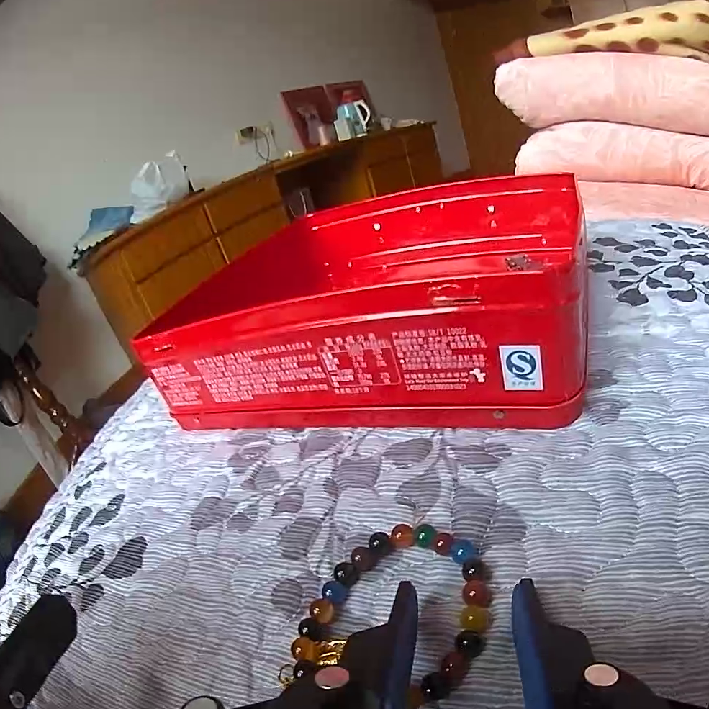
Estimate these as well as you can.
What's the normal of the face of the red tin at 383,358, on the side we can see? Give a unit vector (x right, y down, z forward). x=-0.40, y=0.53, z=-0.75
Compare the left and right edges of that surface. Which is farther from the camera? Left
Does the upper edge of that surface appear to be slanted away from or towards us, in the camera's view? Towards
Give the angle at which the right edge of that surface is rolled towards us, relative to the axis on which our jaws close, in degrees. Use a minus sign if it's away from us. 13
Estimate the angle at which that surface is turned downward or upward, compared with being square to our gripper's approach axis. Down by 34°
